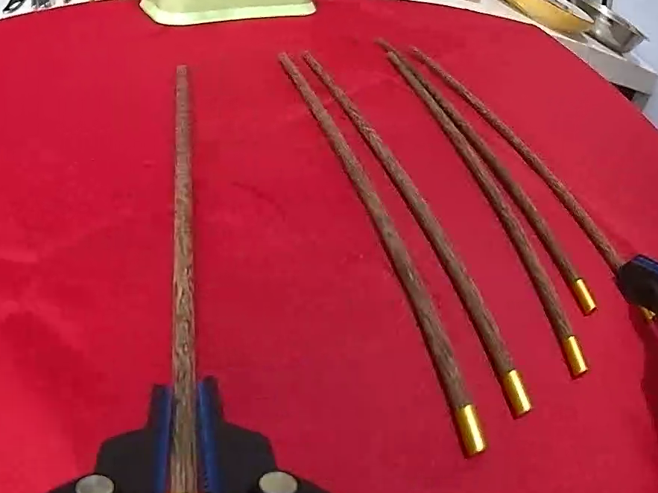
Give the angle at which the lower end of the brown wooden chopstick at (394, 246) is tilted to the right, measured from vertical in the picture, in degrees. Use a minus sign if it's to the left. 26
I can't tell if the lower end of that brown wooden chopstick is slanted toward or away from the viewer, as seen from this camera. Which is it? toward the viewer
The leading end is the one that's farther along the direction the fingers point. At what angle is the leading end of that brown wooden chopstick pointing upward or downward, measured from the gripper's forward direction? upward by 37 deg
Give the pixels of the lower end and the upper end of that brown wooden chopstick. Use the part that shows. (477, 454) and (280, 53)
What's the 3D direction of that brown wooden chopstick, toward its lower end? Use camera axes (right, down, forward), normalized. [0.30, 0.74, -0.61]
